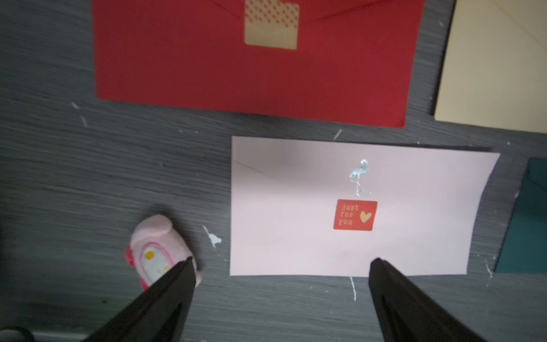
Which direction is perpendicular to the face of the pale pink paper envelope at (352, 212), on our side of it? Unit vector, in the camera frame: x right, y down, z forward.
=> (0.06, 0.22, -0.97)
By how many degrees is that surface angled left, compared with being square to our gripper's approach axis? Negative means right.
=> -5
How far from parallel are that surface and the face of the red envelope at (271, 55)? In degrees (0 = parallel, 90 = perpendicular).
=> 1°
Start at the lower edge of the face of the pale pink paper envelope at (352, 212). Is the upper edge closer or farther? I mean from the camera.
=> closer
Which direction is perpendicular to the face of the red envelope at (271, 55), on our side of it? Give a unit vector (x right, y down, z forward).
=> (0.06, 0.20, -0.98)
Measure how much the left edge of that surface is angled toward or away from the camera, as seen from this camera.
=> toward by 3°
